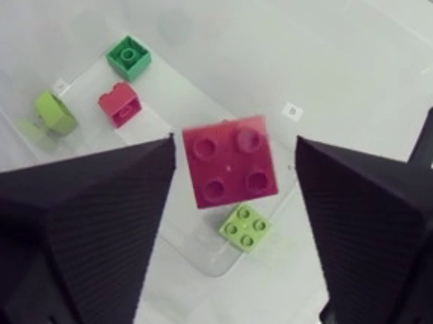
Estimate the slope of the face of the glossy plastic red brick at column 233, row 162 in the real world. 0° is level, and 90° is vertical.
24 degrees.
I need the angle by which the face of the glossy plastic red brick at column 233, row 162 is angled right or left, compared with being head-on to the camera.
0 degrees.
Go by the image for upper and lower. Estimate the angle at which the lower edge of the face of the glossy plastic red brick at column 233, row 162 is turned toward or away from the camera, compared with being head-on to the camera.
Away by 8 degrees.
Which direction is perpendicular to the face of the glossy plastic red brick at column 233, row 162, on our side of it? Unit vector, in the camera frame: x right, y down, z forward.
(-0.06, 0.13, -0.99)
